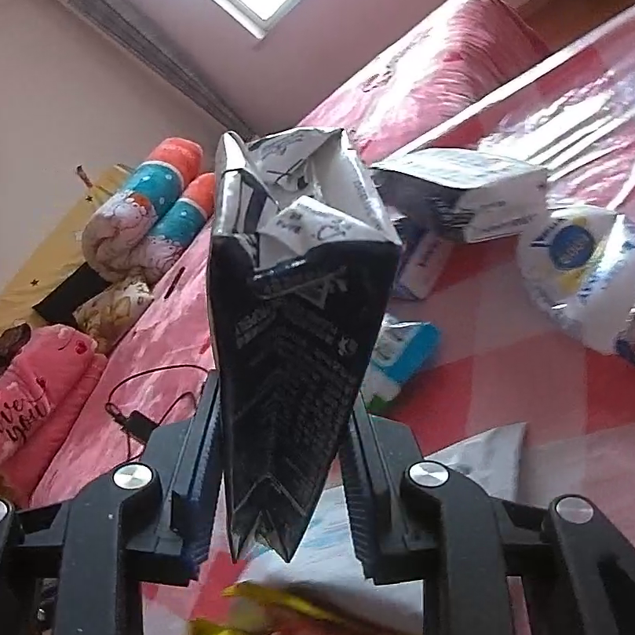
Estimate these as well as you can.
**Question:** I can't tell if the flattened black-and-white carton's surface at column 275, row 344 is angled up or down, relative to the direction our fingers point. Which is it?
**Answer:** Down.

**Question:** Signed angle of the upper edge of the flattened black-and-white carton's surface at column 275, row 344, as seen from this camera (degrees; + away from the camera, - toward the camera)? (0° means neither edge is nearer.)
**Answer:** -41

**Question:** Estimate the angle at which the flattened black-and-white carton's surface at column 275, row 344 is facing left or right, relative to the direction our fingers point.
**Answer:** Left by 1 degree.

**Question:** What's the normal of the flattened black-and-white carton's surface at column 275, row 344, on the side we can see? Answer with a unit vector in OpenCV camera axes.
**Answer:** [0.04, 0.61, -0.79]

